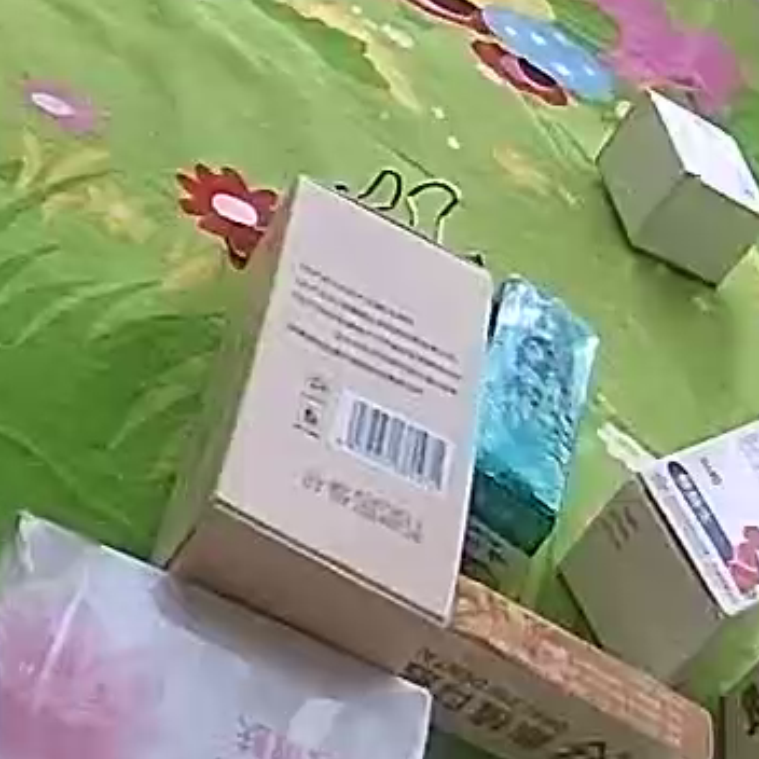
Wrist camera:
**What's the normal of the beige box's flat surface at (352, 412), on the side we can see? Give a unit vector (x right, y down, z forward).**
(0.44, -0.60, -0.67)

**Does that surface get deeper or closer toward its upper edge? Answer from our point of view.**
Deeper.

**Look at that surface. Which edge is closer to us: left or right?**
The left edge.

